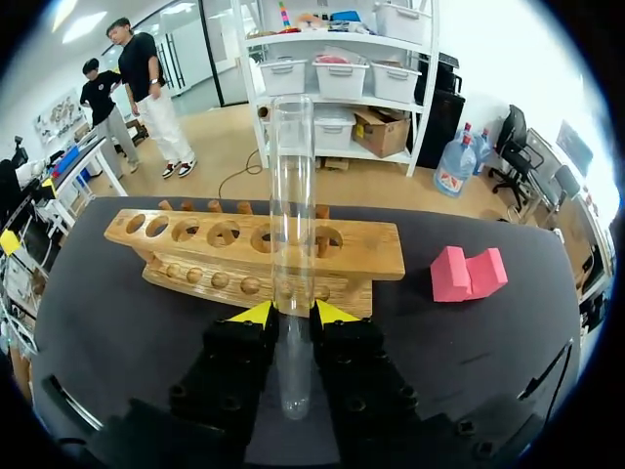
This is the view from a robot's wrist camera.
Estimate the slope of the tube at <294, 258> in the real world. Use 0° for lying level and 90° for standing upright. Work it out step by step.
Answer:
Ends: upper <294, 95>; lower <296, 419>
Axis, lower to upper (right, down, forward): [-0.01, -1.00, 0.02]
Up: [-0.01, -0.59, -0.81]
Result: 35 degrees
